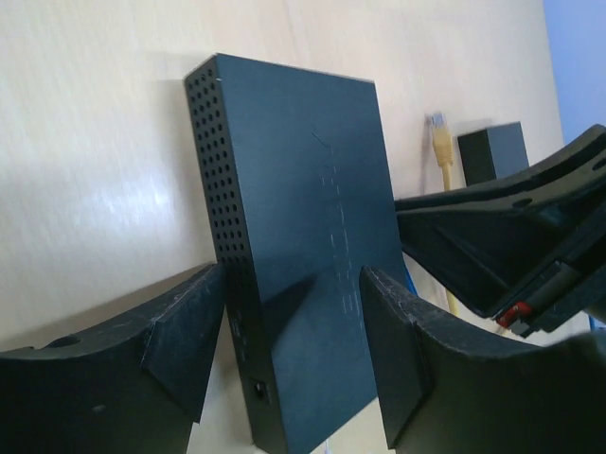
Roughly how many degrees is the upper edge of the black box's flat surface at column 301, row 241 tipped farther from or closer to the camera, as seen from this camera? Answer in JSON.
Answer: {"direction": "farther", "degrees": 2}
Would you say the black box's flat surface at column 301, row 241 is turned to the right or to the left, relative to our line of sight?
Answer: right
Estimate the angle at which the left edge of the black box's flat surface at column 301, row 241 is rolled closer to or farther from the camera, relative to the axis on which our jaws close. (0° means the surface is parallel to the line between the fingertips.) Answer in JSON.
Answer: {"direction": "closer", "degrees": 43}
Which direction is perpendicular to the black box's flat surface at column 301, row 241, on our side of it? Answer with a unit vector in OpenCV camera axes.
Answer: x=0.68, y=-0.05, z=-0.73
